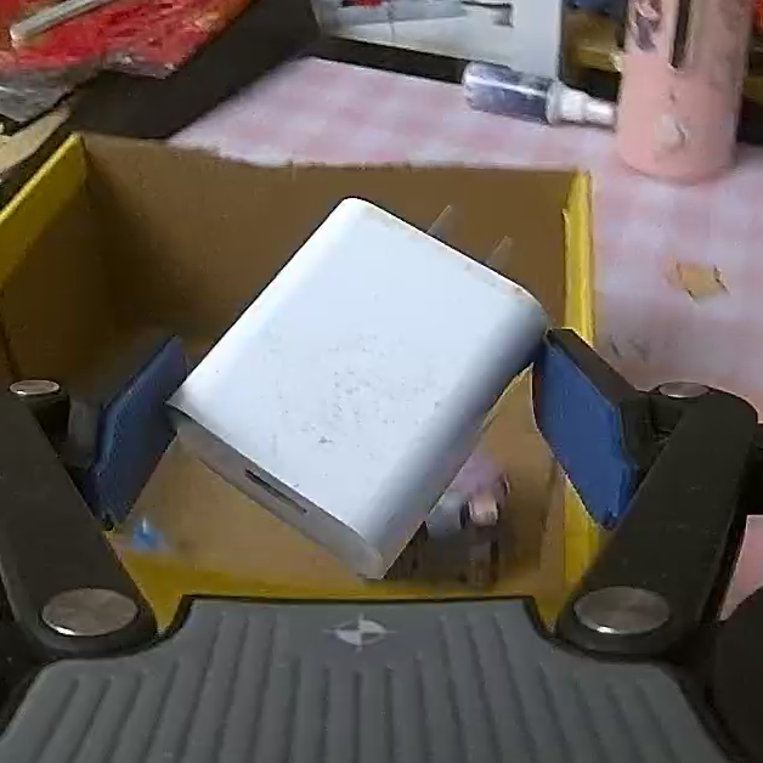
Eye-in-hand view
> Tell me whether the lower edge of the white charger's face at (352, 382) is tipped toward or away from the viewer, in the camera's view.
toward
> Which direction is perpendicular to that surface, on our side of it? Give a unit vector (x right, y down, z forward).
x=0.00, y=-0.42, z=-0.91
